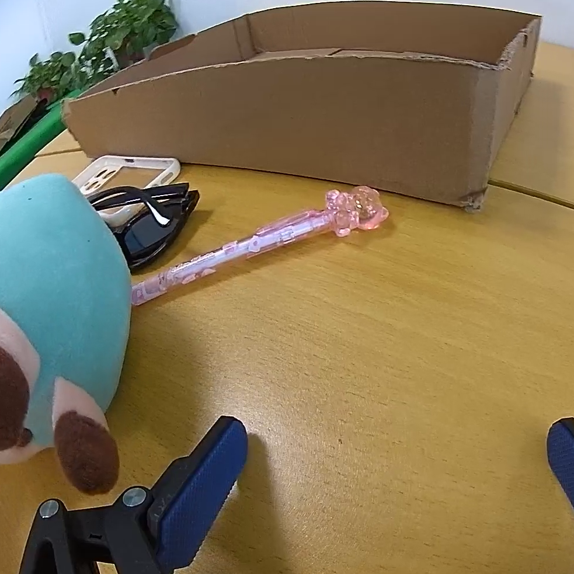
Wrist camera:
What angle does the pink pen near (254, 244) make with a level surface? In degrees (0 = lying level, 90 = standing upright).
3°
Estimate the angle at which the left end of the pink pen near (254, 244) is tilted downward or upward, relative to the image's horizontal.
downward by 21°
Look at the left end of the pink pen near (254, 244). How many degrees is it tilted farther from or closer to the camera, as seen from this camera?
farther from the camera by 8°
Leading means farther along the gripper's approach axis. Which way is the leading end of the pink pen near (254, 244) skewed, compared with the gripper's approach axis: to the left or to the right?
to the right
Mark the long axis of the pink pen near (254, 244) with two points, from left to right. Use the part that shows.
(129, 298) and (384, 200)
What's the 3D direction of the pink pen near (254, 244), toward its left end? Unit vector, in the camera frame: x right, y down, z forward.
x=-0.94, y=0.34, z=0.07
